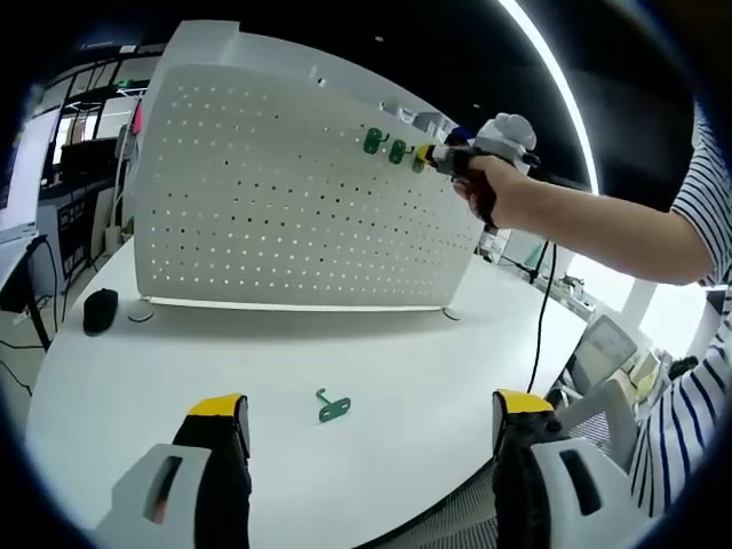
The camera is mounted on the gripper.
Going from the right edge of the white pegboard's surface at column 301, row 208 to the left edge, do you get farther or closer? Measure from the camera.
Closer
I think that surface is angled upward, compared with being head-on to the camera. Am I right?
No
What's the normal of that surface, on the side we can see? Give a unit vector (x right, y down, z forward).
[0.44, 0.45, -0.78]
